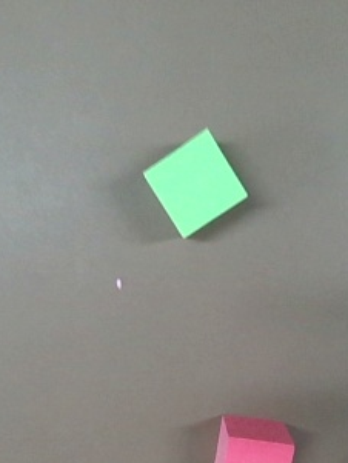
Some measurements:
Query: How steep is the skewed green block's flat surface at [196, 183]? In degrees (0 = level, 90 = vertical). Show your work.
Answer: Normal (right, down, forward): x=0.00, y=-0.01, z=-1.00
Up: x=0.00, y=0.00, z=-1.00
Result: 1 deg
